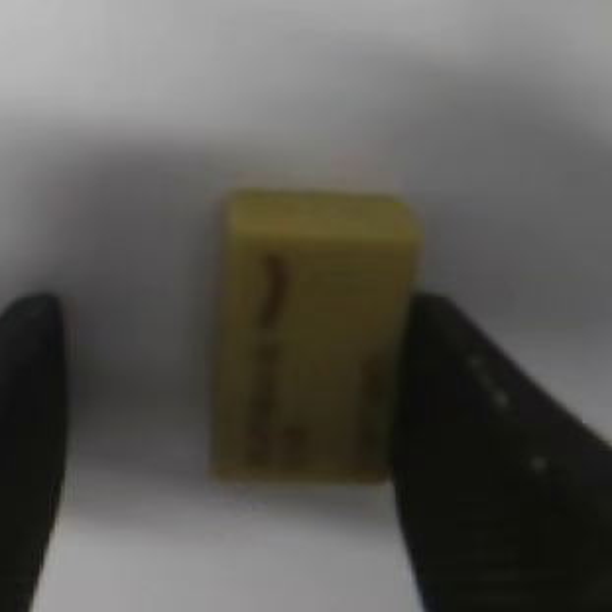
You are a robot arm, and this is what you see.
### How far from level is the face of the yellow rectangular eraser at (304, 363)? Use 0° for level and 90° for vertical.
2°.

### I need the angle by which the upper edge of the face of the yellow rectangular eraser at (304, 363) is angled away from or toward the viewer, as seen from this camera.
Toward by 33°.

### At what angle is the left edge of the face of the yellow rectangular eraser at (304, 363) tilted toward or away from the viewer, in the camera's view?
Toward by 8°.

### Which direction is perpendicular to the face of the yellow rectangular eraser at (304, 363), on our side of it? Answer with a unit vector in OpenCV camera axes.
x=0.11, y=0.50, z=-0.86

